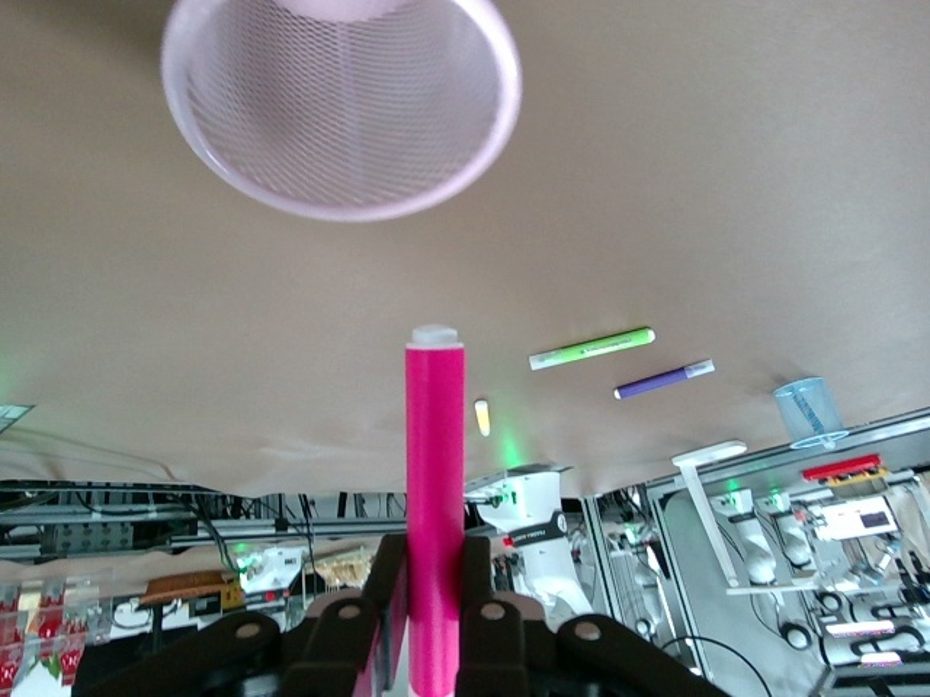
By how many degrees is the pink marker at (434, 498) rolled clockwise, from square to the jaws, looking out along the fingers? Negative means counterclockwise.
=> 2
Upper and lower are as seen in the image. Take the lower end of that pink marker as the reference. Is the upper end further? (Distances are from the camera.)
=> No.
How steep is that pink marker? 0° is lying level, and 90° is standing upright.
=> 56°.
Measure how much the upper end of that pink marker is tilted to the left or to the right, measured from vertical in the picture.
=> 0°.
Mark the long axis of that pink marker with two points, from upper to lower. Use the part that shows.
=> (436, 326) and (433, 696)
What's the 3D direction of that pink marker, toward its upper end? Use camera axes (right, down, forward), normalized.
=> x=0.02, y=-0.99, z=-0.15
